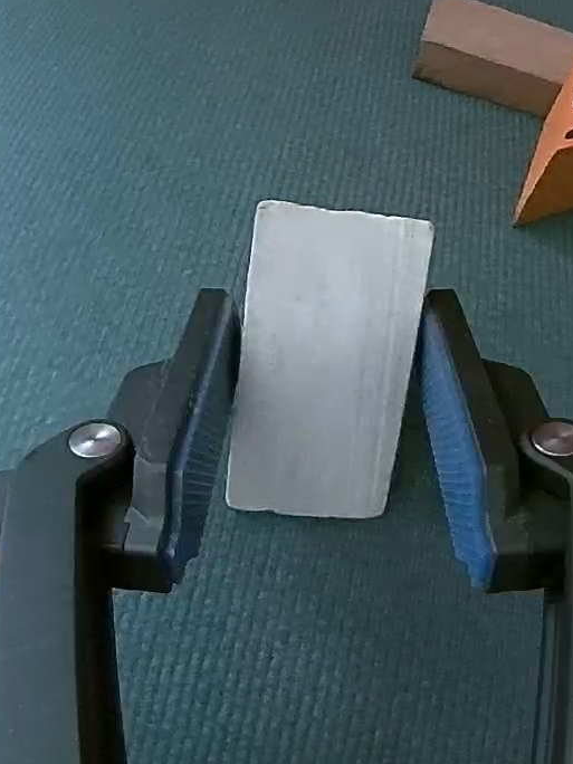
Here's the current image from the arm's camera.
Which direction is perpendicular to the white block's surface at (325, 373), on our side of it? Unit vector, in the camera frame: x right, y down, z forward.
(0.00, 0.42, -0.91)
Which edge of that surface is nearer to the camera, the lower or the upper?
The upper edge
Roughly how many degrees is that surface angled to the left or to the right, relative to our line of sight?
4° to the right
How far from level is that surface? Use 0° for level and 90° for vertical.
45°
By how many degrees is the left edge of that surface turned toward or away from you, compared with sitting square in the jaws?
3° toward me
